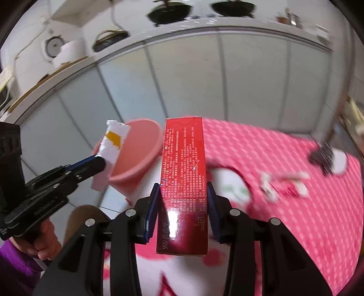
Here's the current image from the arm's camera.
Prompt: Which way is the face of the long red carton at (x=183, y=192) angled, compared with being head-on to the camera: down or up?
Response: Up

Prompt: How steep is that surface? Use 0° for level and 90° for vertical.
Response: 14 deg

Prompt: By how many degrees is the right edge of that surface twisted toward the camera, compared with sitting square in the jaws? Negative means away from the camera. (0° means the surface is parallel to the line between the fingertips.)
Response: 7

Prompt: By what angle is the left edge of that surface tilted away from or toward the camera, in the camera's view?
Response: 6 deg away from the camera

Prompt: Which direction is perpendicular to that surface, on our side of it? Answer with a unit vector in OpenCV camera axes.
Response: (-0.11, -0.51, -0.86)

